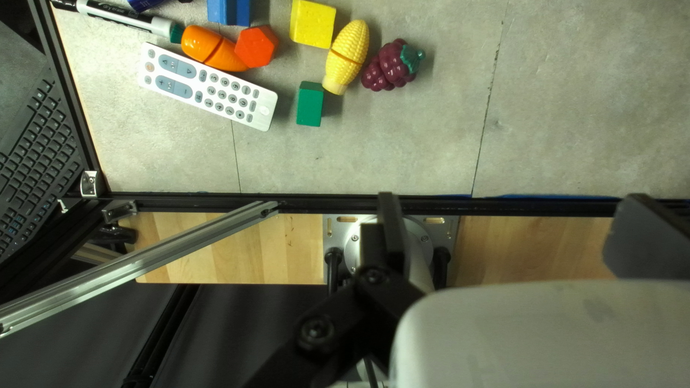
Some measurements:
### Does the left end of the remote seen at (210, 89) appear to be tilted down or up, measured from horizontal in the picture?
up

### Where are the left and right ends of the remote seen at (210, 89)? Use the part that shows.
(137, 60) and (273, 115)

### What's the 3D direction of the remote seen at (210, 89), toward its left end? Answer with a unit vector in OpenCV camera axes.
x=-0.92, y=-0.35, z=-0.15

